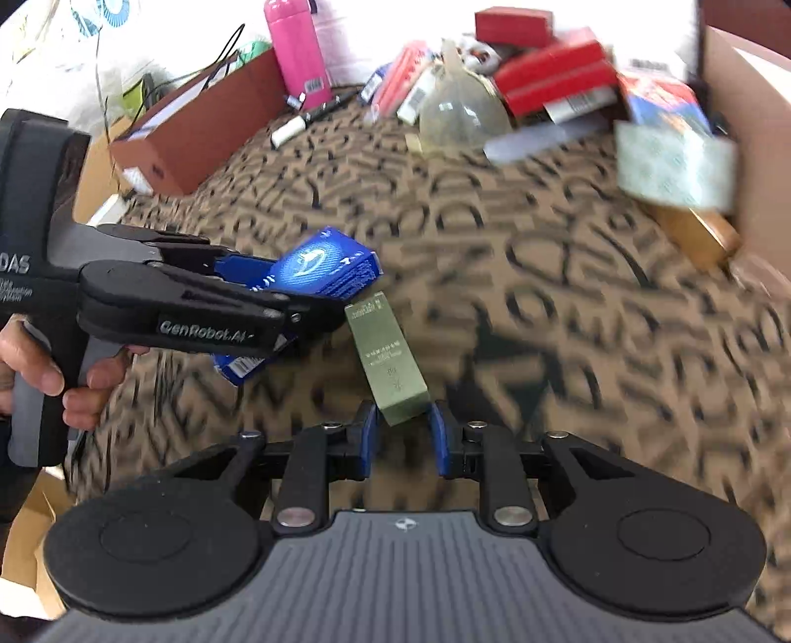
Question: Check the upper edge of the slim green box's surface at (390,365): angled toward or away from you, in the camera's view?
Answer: away

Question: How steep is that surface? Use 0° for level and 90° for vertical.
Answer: 3°

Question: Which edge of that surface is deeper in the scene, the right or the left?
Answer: left

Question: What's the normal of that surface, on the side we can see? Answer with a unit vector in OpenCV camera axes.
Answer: (-0.29, -0.55, -0.79)

